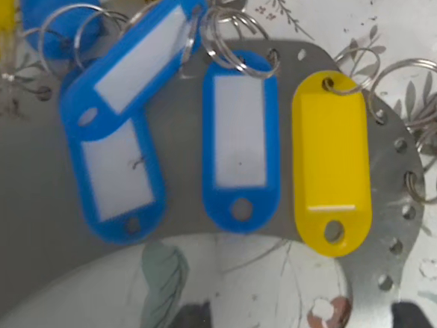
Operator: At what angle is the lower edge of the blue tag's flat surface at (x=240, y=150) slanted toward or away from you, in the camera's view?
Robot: toward by 4 deg
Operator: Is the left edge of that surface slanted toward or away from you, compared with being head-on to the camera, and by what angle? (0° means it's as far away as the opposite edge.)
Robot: away by 1 deg
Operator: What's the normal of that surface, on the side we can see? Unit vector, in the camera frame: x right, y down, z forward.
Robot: (-0.06, -0.05, -1.00)
